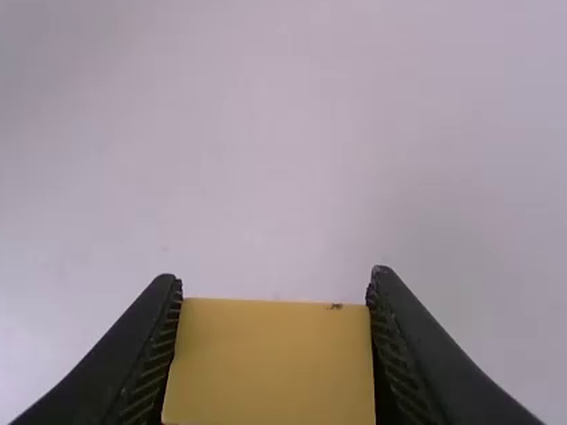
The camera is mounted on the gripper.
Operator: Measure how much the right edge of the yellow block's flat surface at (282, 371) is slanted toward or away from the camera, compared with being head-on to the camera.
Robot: 1° toward the camera
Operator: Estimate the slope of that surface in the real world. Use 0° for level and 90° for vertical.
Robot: 32°
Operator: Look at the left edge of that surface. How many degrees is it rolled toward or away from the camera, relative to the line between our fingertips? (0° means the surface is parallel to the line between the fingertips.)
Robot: 2° away from the camera
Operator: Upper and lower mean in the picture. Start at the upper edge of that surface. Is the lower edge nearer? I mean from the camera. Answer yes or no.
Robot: yes
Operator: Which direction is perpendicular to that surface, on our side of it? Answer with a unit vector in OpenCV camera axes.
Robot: [-0.02, -0.49, -0.87]
